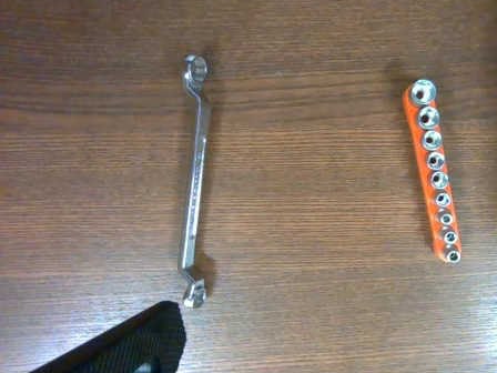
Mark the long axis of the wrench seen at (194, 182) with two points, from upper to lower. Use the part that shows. (205, 57) and (185, 309)
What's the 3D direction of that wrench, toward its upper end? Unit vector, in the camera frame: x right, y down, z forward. (0.09, -0.99, -0.12)
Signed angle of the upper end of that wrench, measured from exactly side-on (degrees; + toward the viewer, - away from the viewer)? 8
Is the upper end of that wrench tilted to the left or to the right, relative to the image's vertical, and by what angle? right by 5°
